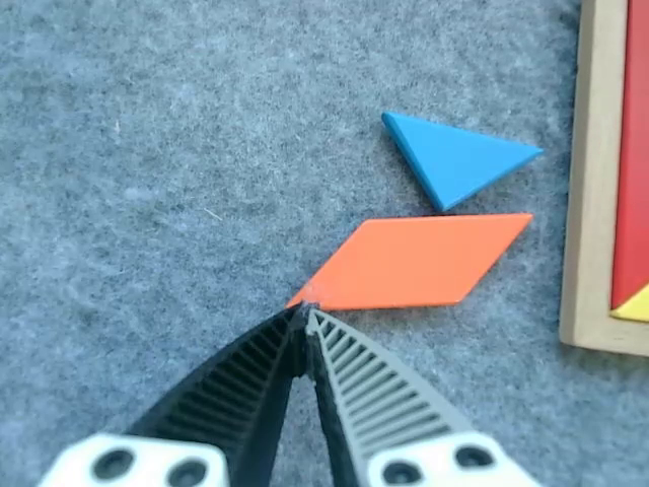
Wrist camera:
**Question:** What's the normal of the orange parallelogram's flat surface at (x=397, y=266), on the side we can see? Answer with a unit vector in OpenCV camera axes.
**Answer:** x=-0.02, y=-0.10, z=-0.99

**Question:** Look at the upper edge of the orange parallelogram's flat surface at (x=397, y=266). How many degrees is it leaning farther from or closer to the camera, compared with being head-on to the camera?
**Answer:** farther from the camera by 3°

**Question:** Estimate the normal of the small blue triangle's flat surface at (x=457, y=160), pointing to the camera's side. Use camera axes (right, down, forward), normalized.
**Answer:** x=-0.02, y=-0.05, z=-1.00

